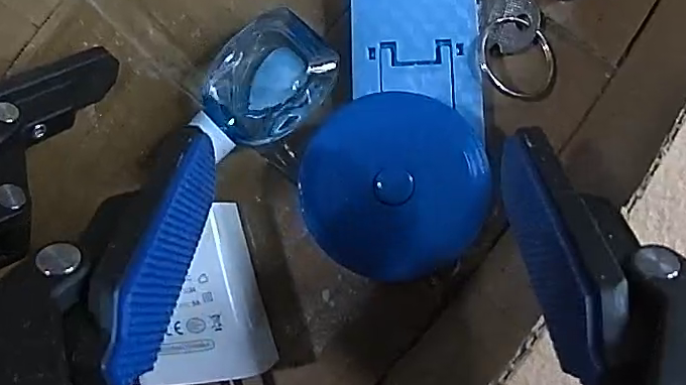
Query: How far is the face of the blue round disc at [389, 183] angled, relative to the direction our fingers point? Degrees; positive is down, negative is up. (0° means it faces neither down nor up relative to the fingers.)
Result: -35
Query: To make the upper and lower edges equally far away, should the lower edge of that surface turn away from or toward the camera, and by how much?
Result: turn it away from the camera by 1°
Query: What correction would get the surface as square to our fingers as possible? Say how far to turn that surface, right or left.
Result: turn it right by 6°
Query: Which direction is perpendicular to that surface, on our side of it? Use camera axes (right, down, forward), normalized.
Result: (-0.11, -0.01, -0.99)
